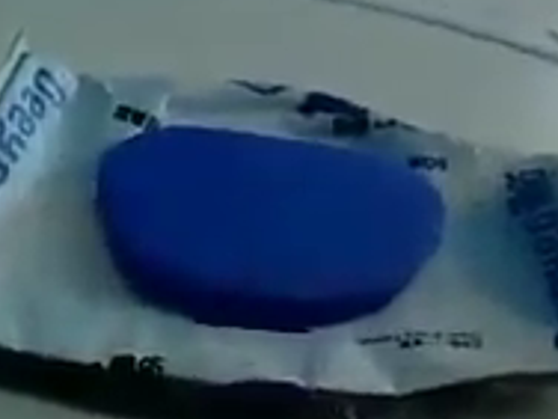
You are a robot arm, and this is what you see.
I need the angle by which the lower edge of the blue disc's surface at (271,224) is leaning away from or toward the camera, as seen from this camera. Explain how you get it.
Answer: Normal (right, down, forward): (0.17, -0.75, -0.64)
Result: Toward by 48°
